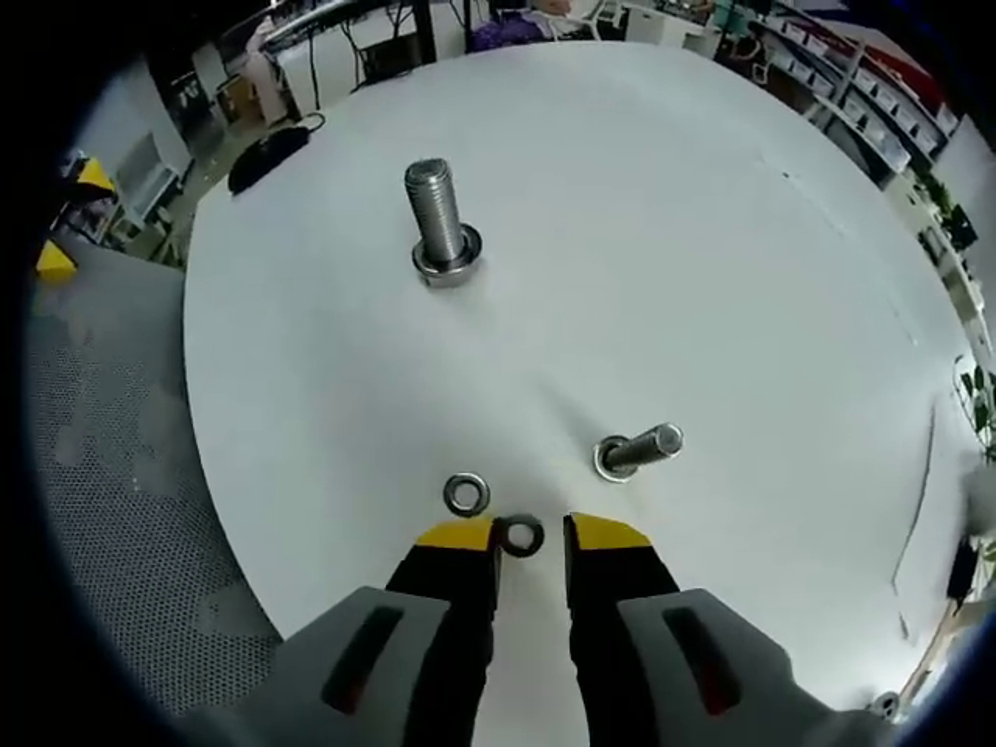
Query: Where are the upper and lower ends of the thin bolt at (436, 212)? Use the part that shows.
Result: (426, 159) and (448, 265)
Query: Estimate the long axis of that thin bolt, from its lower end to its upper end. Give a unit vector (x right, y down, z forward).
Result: x=-0.04, y=-0.39, z=-0.92
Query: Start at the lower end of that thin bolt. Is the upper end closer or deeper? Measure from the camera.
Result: Closer.
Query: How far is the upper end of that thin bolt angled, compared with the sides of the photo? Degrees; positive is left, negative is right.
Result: 12
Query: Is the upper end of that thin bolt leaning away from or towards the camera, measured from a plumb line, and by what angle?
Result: Away by 2 deg.
